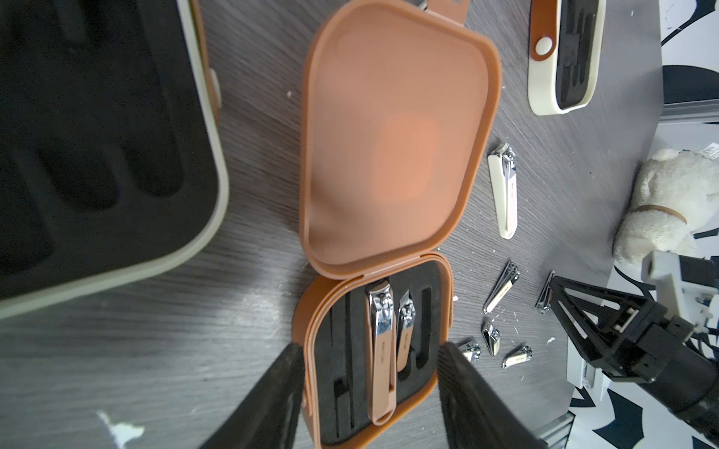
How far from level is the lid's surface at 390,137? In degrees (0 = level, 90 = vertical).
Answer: 13 deg
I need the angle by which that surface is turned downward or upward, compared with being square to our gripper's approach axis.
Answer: 2 deg downward
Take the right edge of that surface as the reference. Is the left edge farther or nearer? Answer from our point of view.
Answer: Nearer
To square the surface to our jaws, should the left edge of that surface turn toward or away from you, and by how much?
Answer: Turn it 34 deg away from me
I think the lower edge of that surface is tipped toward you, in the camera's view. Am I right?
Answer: No
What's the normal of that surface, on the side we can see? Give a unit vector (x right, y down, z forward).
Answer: (0.54, 0.41, -0.73)
